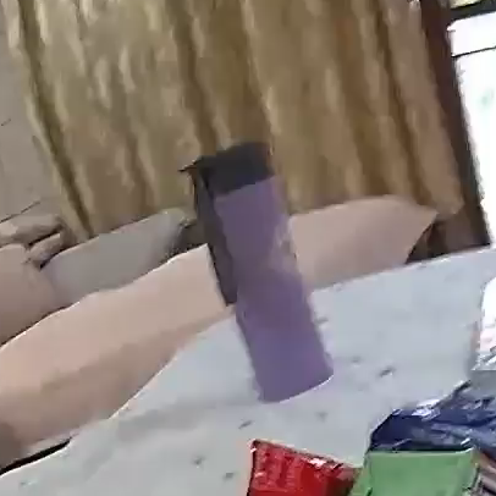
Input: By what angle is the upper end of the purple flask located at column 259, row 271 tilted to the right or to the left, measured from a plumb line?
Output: Right by 1 degree
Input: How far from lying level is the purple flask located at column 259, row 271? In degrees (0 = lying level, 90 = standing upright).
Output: 88 degrees
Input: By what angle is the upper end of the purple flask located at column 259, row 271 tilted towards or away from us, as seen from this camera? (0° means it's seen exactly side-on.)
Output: Towards by 9 degrees
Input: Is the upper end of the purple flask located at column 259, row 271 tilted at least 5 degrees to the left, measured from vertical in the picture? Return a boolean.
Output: True
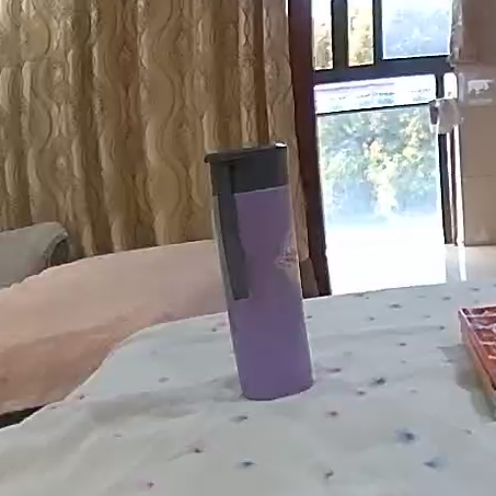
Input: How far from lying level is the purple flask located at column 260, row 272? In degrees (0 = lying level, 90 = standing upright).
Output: 89 degrees
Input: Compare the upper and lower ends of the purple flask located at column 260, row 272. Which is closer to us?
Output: Upper
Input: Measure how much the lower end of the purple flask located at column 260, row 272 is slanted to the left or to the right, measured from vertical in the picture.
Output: Right by 8 degrees
